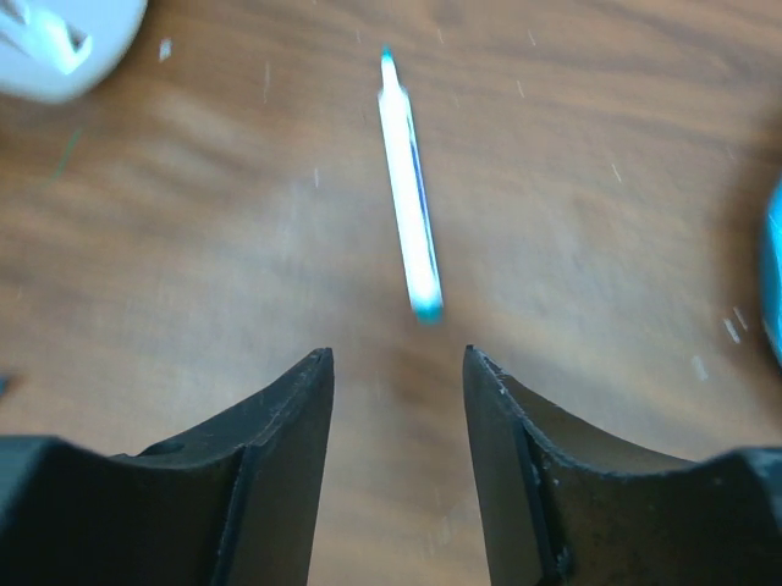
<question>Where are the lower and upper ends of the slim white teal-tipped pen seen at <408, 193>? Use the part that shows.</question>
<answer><429, 323> and <385, 47></answer>
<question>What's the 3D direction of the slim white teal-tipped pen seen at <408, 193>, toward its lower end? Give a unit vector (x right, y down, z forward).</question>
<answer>x=0.15, y=0.99, z=-0.01</answer>
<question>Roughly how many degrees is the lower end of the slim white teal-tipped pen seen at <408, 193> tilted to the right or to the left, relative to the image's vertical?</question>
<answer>To the right by 9 deg.</answer>
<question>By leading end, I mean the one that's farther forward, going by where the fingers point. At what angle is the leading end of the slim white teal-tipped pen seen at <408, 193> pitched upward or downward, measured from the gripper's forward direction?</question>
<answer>Upward by 40 deg.</answer>
